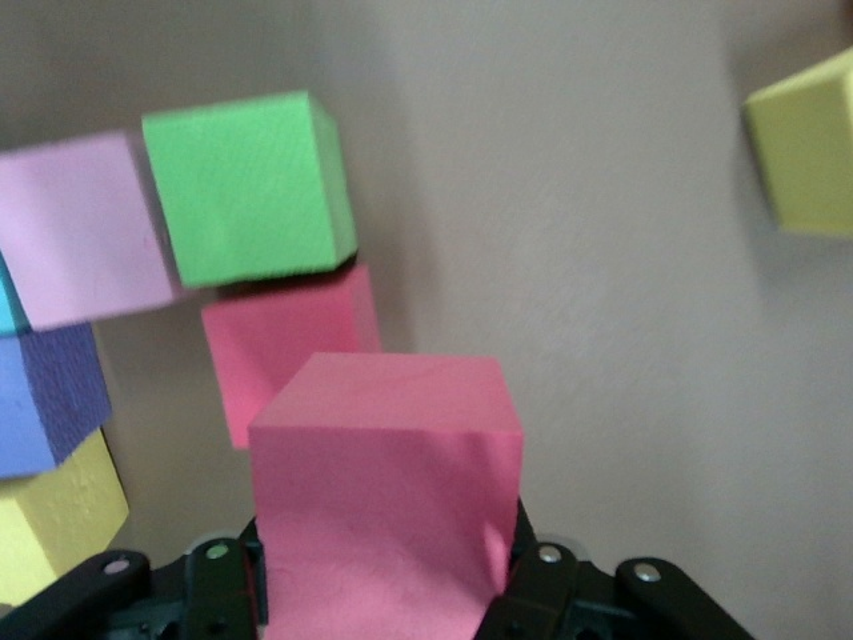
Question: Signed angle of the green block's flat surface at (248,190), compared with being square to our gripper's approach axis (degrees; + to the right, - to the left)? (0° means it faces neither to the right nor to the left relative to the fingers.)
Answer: 0

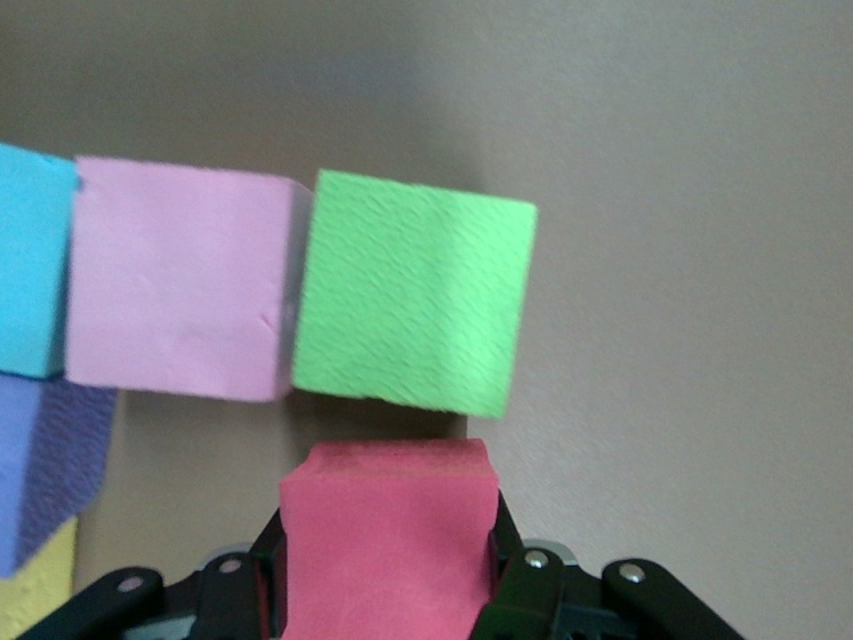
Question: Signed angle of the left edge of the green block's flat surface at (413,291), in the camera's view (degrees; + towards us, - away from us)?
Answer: 2

